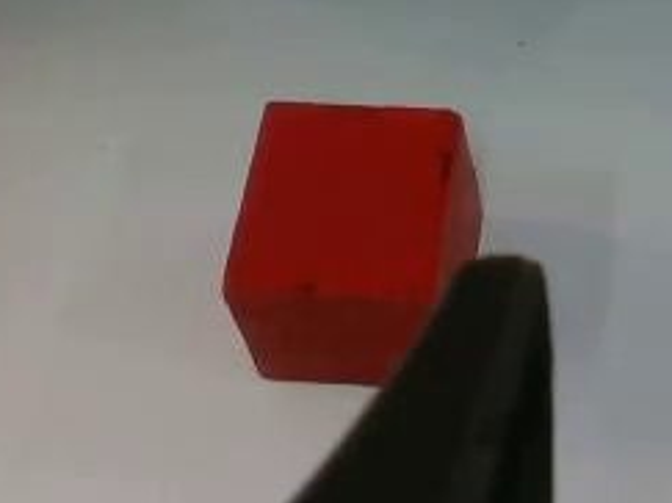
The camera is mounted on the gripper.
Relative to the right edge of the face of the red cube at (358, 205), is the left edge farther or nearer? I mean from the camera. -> Farther
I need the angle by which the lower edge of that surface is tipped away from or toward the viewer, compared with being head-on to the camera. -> 28 degrees toward
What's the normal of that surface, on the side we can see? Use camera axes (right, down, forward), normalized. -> x=-0.21, y=-0.44, z=-0.87
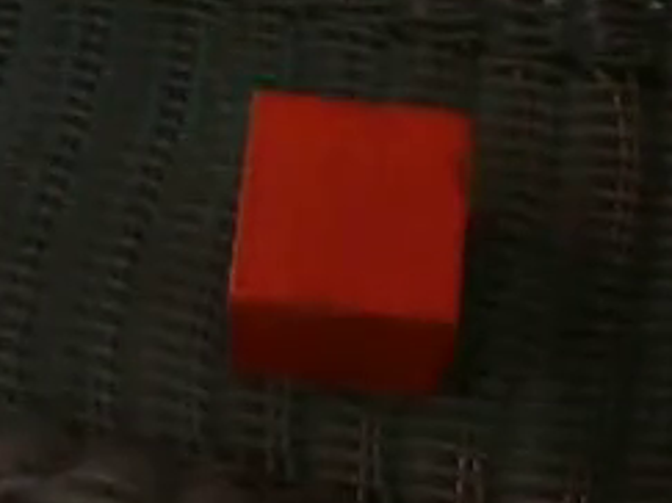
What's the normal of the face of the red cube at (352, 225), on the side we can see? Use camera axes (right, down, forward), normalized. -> x=0.01, y=-0.38, z=-0.92
